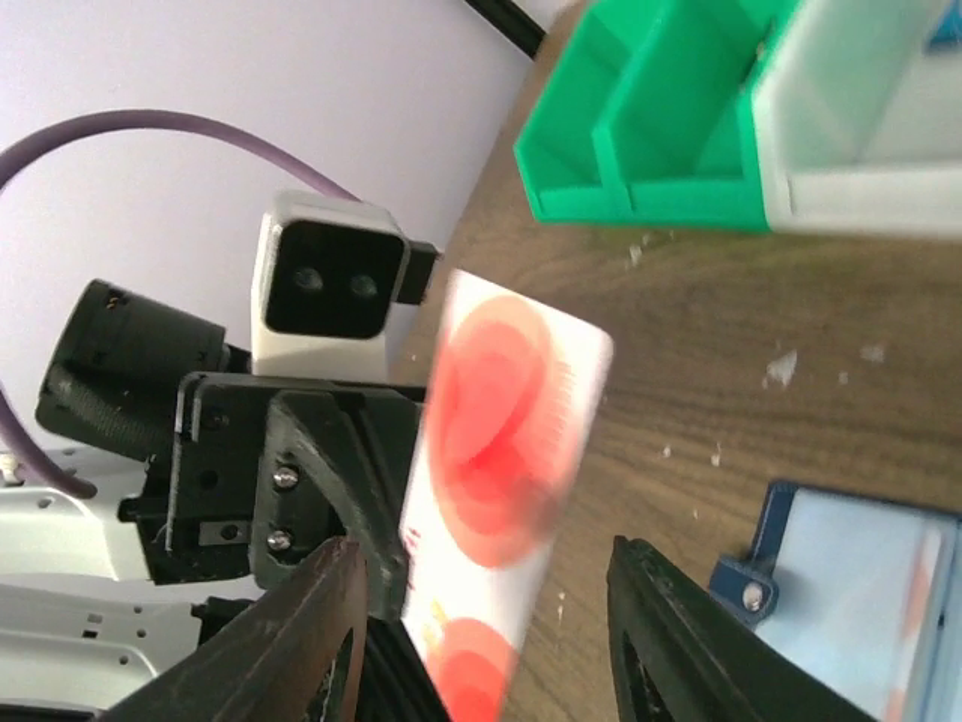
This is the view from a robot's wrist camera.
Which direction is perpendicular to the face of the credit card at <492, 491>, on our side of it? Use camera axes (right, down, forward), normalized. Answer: [-0.81, -0.12, -0.58]
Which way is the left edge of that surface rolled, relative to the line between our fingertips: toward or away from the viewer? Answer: away
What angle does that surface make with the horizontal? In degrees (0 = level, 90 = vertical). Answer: 17°
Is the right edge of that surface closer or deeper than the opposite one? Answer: closer
